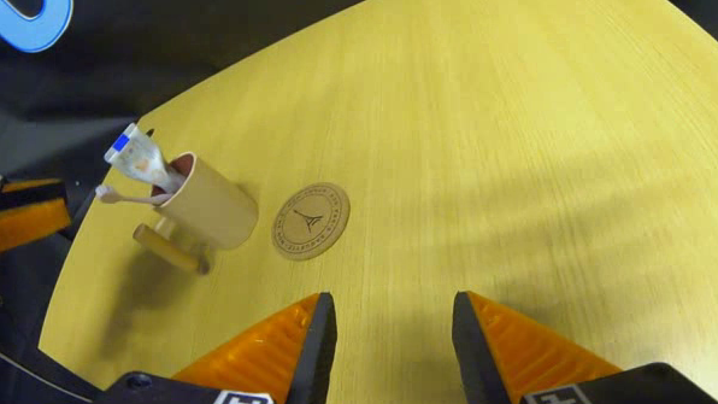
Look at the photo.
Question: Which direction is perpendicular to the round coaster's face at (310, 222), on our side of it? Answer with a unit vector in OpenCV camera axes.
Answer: [-0.50, -0.50, -0.70]

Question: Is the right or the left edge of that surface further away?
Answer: The left edge.

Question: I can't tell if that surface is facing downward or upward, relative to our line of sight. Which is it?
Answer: Upward.

